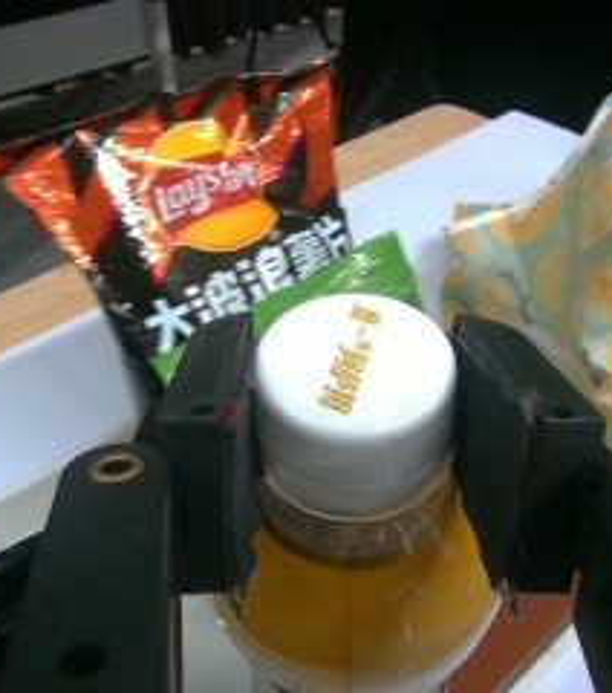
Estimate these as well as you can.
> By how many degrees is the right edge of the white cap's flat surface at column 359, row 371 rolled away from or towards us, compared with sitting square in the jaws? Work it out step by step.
Normal (right, down, forward): [-0.01, -0.70, -0.71]
Line between the fingertips: [1.00, 0.00, 0.02]
Result: towards by 1 deg
